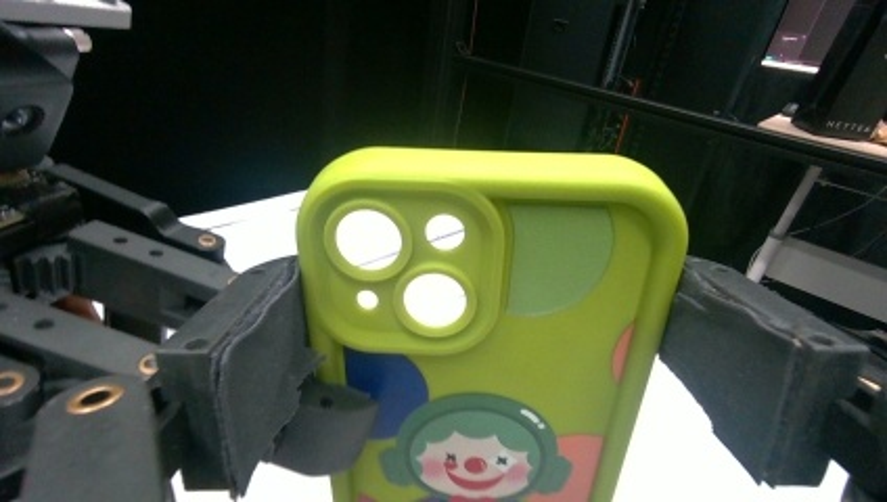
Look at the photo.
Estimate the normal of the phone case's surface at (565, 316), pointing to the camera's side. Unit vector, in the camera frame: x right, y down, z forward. [-0.02, 0.38, -0.93]
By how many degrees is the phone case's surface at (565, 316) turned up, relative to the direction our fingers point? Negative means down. -4
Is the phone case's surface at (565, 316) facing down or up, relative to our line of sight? down
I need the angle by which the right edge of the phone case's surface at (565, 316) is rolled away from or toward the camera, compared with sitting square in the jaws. 1 degree toward the camera
